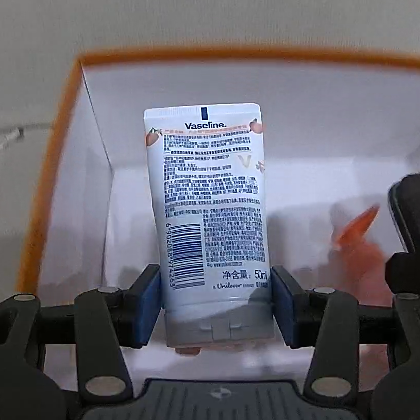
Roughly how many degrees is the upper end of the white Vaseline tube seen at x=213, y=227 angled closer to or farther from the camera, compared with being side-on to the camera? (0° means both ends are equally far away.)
farther by 14 degrees
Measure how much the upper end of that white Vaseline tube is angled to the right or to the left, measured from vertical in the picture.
left by 4 degrees
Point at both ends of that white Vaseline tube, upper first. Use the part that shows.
x=205, y=104 and x=222, y=350
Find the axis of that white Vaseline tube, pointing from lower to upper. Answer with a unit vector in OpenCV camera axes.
x=-0.06, y=-0.96, z=0.27
